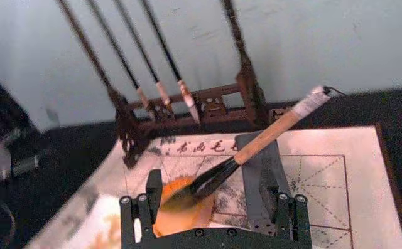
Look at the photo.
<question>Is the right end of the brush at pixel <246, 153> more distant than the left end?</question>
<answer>No.</answer>
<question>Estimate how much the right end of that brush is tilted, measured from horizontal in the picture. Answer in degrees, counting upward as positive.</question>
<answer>38</answer>
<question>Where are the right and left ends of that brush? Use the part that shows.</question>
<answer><329, 88> and <164, 216></answer>
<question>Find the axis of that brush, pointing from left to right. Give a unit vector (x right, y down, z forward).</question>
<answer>(0.62, -0.60, -0.50)</answer>
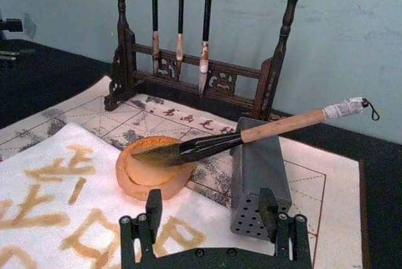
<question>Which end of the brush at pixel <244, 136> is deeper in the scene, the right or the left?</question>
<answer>Left.</answer>
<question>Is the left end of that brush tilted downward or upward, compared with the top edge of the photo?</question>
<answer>Down.</answer>
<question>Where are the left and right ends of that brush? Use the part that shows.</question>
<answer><134, 166> and <370, 101></answer>
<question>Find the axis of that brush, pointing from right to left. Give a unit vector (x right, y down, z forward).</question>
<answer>(-0.88, 0.26, 0.39)</answer>
